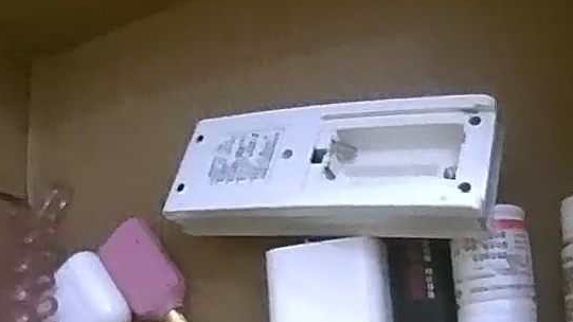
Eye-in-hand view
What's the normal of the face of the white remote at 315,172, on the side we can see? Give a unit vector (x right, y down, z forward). [-0.43, -0.55, -0.72]
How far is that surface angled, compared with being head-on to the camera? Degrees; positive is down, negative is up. -36
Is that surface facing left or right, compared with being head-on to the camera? left
